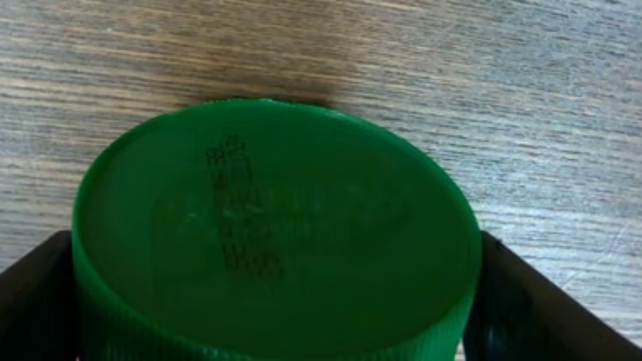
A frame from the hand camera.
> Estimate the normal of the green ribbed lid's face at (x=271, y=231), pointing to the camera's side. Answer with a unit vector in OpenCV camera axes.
(0.14, -0.74, -0.66)
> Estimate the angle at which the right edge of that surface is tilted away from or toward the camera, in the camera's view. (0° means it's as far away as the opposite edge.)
Away from the camera by 7°.
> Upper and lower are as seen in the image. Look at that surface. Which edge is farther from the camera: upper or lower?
The upper edge.
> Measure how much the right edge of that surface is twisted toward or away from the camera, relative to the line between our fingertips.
Away from the camera by 5°.
